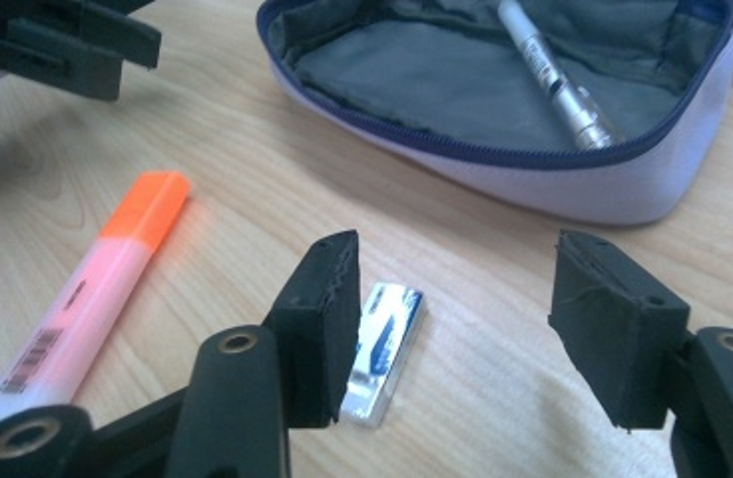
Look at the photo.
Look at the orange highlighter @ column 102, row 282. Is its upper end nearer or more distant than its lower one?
More distant.

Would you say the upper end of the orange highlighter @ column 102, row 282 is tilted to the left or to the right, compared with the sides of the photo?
To the right.

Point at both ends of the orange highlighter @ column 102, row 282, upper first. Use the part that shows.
column 171, row 169 and column 14, row 421

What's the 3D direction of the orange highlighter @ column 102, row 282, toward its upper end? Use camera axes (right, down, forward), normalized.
[0.17, -0.80, 0.57]

